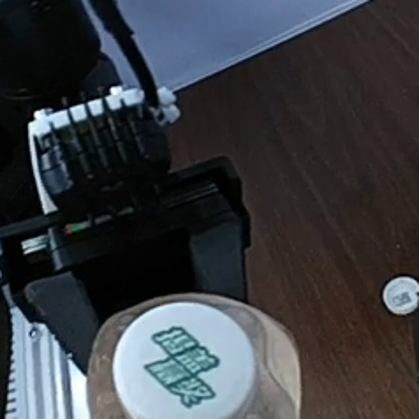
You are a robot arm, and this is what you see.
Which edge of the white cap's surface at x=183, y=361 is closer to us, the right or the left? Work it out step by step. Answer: Normal (right, down, forward): [-0.10, -0.46, -0.88]
Result: the right edge
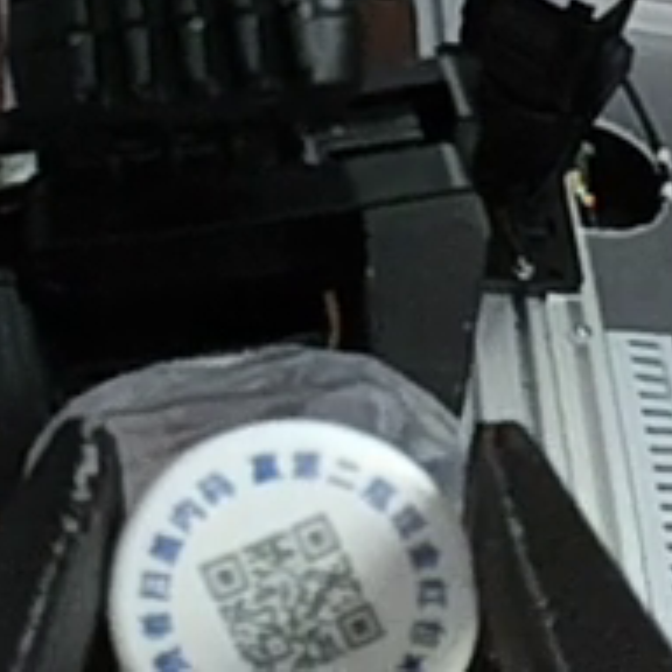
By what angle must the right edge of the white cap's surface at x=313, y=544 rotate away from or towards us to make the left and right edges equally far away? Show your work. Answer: Normal (right, down, forward): [0.13, -0.06, -0.99]
Result: turn it towards us by 6°
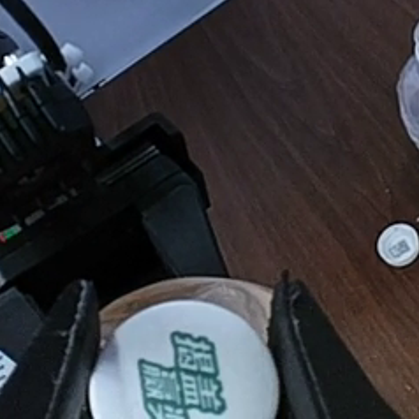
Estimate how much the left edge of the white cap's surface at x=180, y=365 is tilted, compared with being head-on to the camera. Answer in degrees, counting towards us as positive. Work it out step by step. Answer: Normal (right, down, forward): [0.06, -0.46, -0.89]
Result: 1
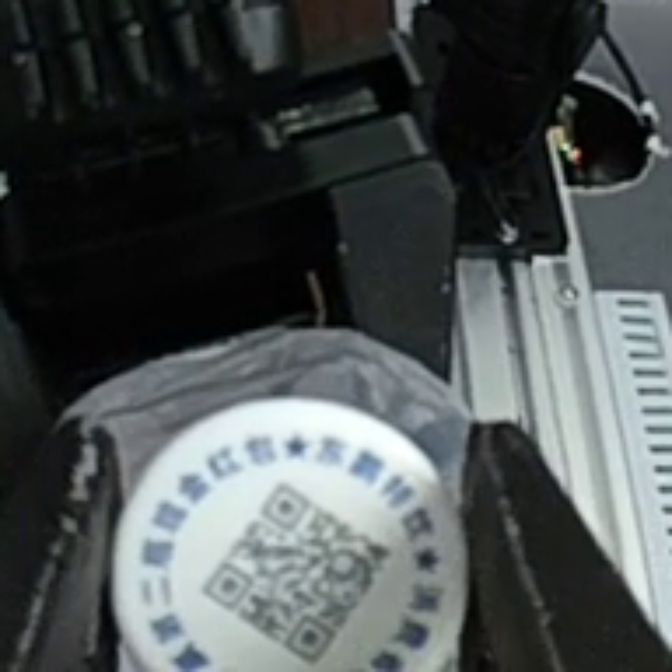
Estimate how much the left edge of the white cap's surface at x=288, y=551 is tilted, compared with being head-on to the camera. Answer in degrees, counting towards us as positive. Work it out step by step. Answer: Normal (right, down, forward): [0.10, -0.17, -0.98]
Result: 4
